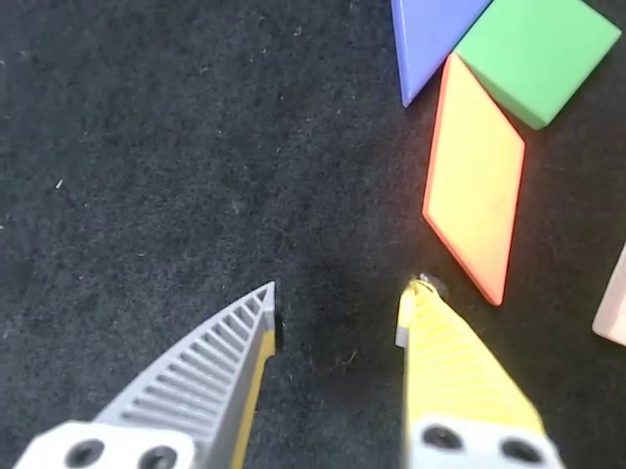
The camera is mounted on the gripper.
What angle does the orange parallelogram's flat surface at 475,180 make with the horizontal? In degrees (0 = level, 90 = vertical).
5°
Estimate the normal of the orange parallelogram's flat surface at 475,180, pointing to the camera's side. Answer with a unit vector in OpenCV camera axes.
(0.05, -0.02, -1.00)
